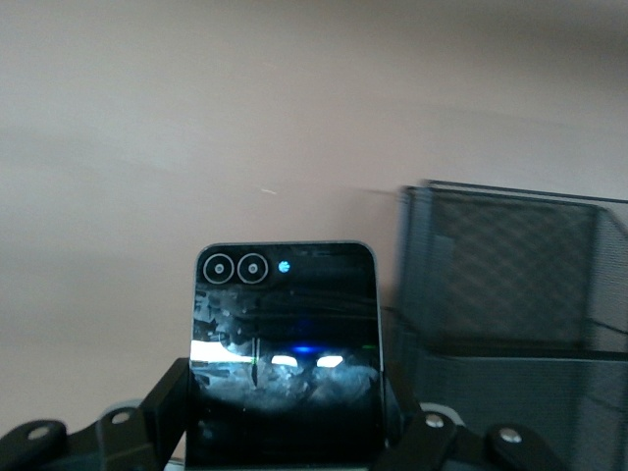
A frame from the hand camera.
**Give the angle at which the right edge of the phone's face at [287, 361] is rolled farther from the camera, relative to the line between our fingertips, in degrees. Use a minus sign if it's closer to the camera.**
-2

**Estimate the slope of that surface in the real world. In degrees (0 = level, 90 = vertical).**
16°

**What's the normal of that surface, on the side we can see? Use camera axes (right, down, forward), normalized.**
[-0.04, -0.21, -0.98]

